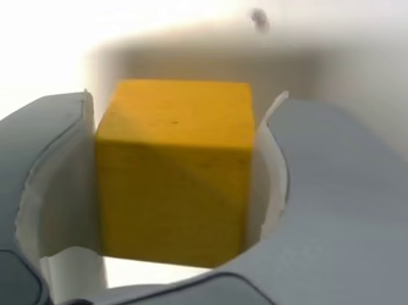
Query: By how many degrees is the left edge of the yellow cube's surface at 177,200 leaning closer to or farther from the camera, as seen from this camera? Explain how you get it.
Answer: Normal (right, down, forward): (0.00, 0.39, -0.92)
Result: Farther from the camera by 3°.
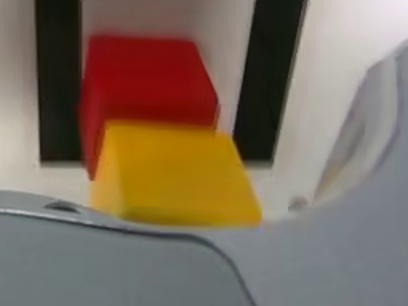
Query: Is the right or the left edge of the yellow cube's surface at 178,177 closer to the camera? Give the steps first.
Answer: Normal (right, down, forward): (0.24, -0.70, -0.67)
Result: The left edge.
